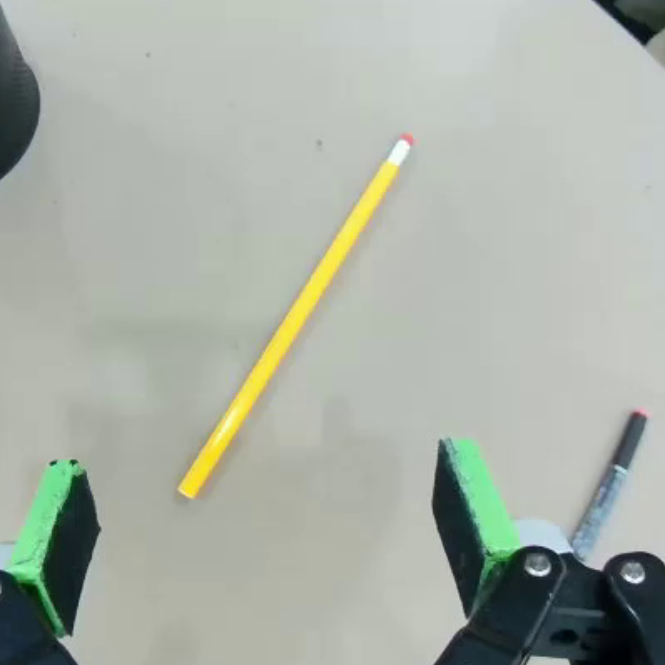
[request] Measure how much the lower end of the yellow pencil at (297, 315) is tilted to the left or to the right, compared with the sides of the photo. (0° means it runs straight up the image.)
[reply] 32° left
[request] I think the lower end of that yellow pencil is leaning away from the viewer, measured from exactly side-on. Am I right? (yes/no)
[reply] no
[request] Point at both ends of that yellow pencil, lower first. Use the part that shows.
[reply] (183, 495) and (409, 135)
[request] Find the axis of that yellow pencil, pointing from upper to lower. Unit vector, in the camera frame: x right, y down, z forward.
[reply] (-0.51, 0.83, -0.21)
